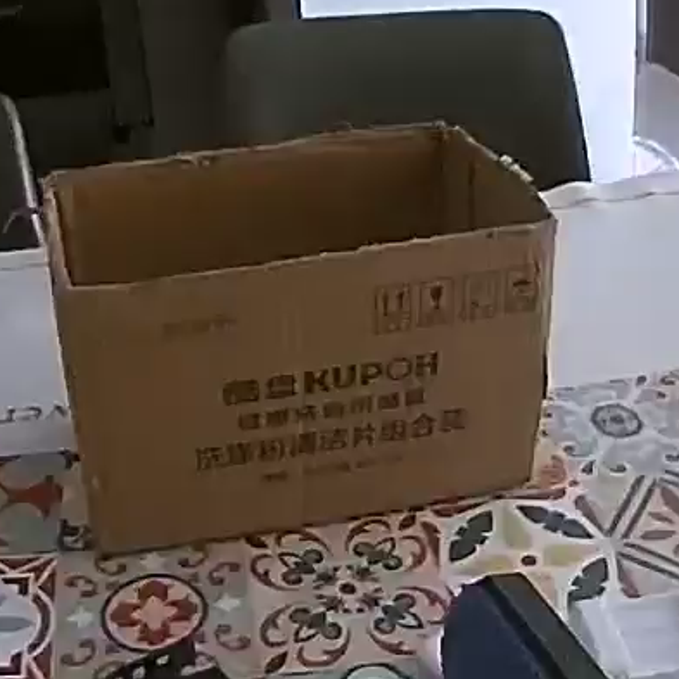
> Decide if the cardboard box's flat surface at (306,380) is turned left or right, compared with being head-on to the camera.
right
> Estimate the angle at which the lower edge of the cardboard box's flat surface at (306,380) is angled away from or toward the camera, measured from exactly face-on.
away from the camera by 34°
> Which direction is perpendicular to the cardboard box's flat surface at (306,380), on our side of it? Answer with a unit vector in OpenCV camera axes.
[0.25, 0.51, -0.82]
